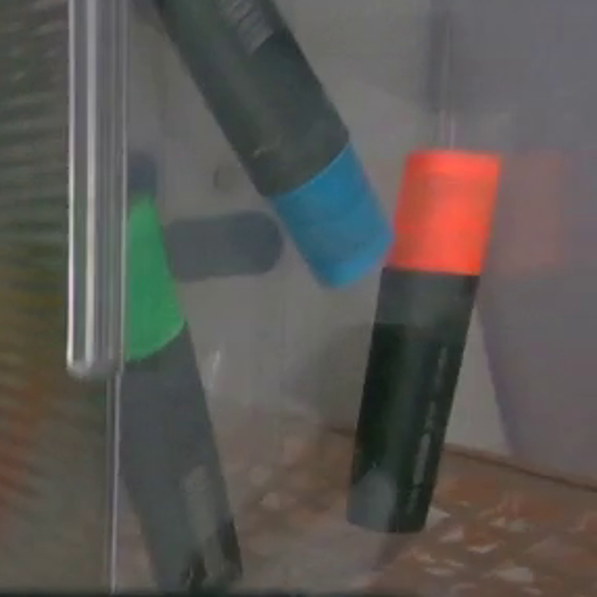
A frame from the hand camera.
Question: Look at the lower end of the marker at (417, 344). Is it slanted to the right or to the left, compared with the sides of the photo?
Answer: Left.

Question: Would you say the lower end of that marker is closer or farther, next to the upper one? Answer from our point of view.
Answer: Farther.

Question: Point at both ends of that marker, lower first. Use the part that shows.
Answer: (382, 532) and (453, 151)

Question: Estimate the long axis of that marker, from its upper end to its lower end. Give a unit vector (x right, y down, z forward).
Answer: (-0.13, 0.99, 0.11)

